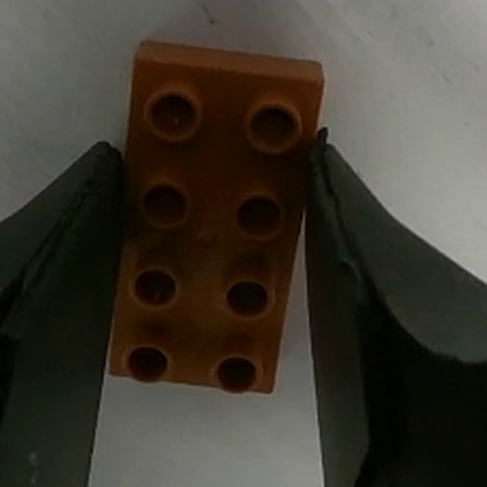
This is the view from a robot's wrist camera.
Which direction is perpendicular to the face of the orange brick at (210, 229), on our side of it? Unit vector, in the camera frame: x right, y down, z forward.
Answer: [-0.03, 0.51, -0.86]
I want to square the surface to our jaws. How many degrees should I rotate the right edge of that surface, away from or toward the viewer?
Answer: Turn it away from the viewer by 1 deg
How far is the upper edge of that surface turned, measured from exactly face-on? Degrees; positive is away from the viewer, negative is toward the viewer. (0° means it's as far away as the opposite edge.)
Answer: -30
